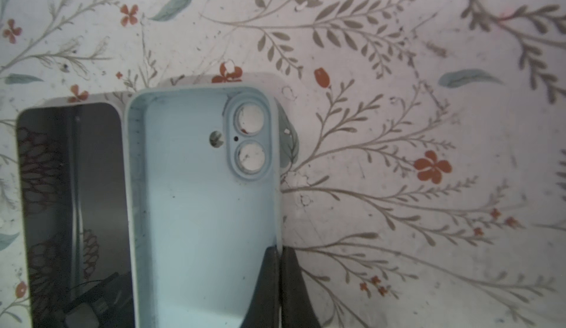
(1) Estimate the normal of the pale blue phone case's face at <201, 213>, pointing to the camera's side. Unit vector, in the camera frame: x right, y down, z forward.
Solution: x=-0.19, y=0.11, z=-0.98
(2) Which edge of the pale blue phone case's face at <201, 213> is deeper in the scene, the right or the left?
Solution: left
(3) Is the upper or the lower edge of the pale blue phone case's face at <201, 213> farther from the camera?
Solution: lower
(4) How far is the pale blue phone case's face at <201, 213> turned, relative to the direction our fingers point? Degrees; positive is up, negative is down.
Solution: 25
